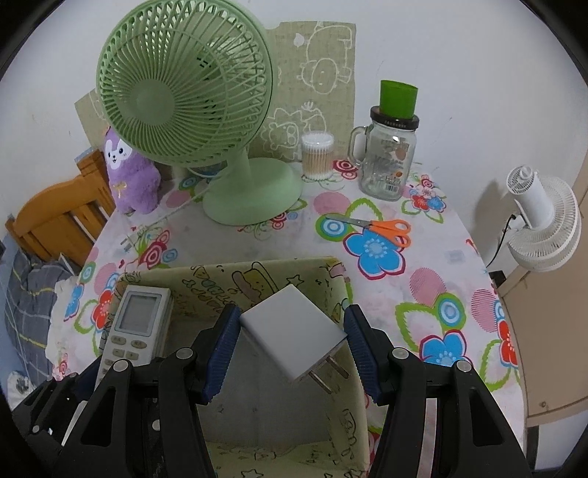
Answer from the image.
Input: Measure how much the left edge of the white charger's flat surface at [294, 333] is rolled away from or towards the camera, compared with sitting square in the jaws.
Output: 2 degrees towards.
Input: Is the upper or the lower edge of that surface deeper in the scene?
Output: Upper.
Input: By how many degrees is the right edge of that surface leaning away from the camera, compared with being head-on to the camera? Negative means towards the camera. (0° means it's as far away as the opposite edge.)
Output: 3
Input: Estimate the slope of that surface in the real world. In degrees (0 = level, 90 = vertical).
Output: 10 degrees.
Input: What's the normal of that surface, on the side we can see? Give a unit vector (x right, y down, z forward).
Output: [0.05, -0.75, -0.66]
